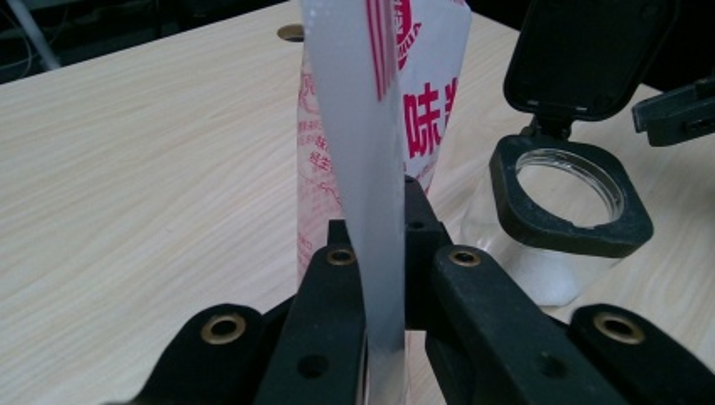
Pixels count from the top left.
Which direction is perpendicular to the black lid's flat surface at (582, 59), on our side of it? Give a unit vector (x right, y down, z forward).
[-0.23, 0.63, -0.74]
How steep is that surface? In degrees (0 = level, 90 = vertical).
82 degrees
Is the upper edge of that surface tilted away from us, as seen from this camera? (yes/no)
No
